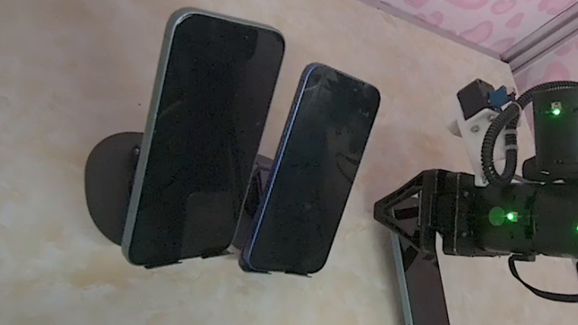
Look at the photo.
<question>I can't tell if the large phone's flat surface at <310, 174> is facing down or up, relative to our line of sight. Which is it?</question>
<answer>down</answer>
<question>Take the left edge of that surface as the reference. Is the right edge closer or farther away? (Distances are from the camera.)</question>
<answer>farther away</answer>
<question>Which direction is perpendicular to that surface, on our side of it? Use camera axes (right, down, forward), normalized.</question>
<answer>(0.50, 0.31, -0.81)</answer>
